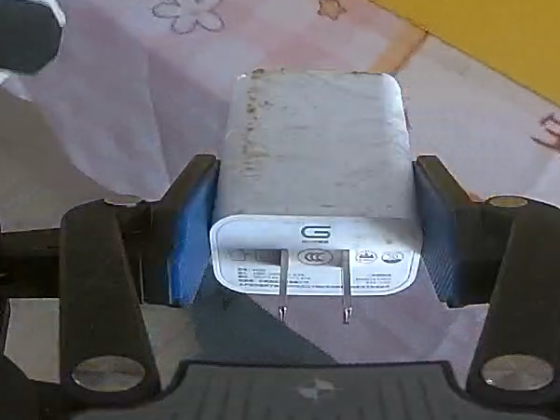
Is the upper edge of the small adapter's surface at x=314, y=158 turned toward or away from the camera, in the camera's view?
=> away from the camera
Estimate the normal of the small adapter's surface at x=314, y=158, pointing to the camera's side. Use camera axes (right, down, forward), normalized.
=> [-0.02, -0.64, -0.77]
